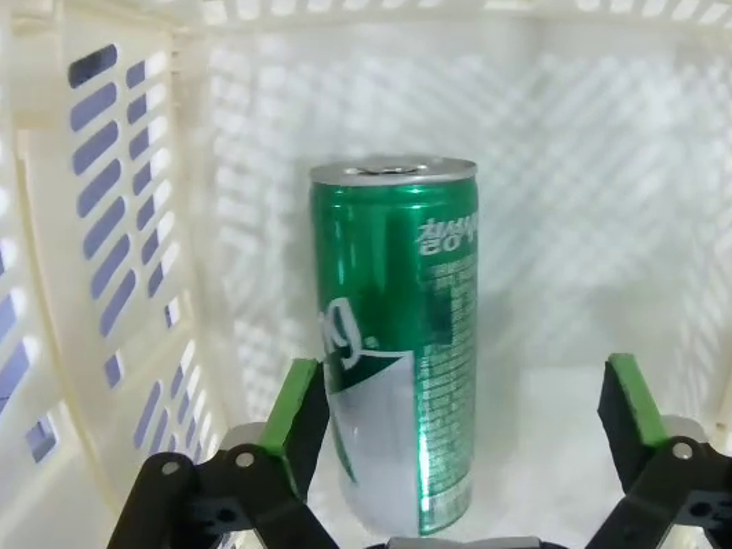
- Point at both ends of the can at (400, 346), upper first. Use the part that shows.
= (397, 154) and (405, 537)
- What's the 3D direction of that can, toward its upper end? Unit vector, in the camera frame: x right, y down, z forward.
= x=-0.03, y=-0.95, z=-0.32
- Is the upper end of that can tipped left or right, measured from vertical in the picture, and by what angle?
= 1° left
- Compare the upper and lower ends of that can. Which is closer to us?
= Upper
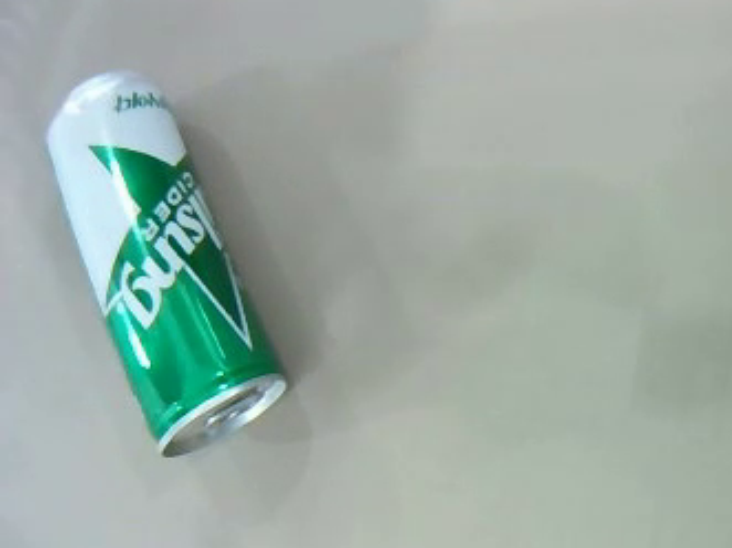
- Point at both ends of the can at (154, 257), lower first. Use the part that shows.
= (233, 430) and (92, 78)
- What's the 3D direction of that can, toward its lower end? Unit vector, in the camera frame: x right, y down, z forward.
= x=0.46, y=0.86, z=-0.24
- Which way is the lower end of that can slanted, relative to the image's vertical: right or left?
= Right
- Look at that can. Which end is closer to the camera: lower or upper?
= Lower
